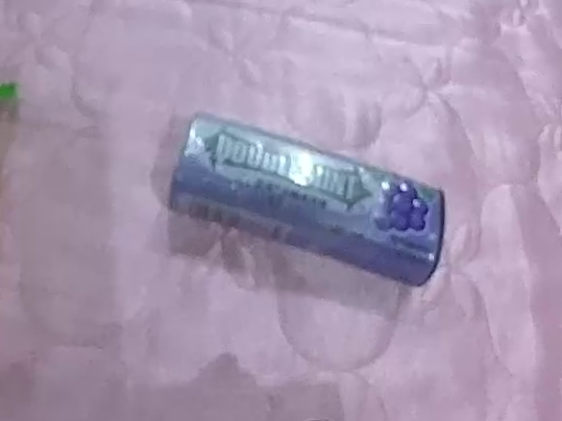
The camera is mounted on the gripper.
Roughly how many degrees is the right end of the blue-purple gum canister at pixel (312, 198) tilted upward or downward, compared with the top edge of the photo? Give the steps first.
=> Ends: right (444, 248); left (177, 153)
Result: Downward by 20°.
